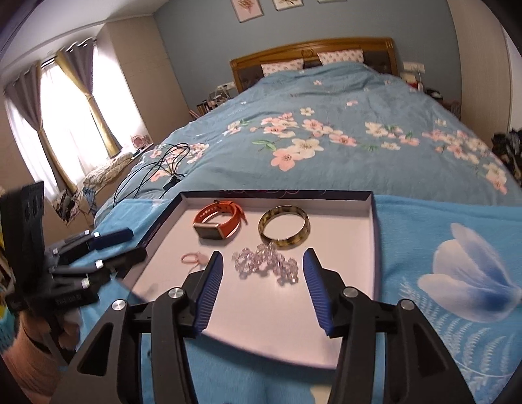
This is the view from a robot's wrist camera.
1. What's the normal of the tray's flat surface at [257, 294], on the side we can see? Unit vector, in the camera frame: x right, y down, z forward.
x=-0.27, y=-0.74, z=-0.62
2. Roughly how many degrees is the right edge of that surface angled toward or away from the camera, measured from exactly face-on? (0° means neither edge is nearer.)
toward the camera by 18 degrees
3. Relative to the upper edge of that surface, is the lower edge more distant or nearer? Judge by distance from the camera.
nearer
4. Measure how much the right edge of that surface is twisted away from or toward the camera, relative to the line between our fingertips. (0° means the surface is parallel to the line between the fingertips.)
toward the camera by 16 degrees
